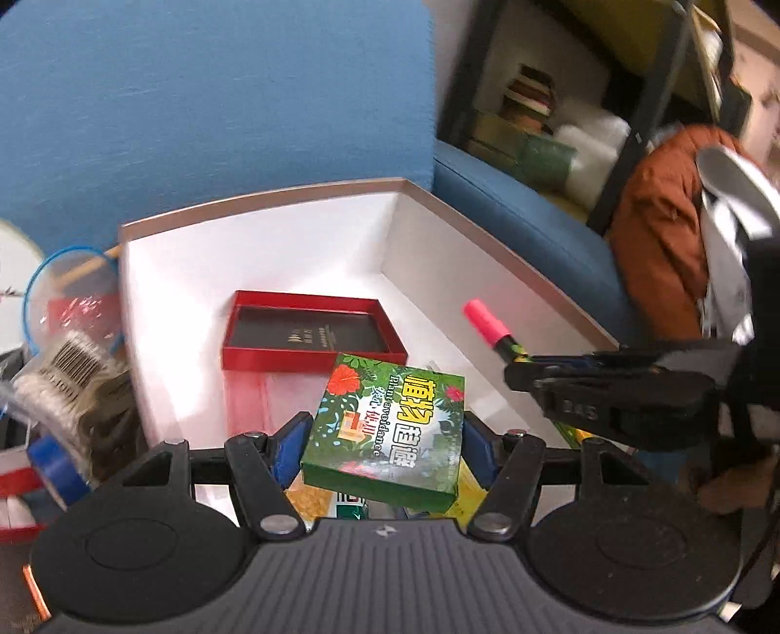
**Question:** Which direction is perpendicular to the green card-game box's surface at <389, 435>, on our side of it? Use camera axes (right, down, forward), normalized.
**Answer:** (0.10, -0.71, -0.69)

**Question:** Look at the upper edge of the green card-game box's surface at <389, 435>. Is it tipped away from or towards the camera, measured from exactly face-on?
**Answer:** Away.

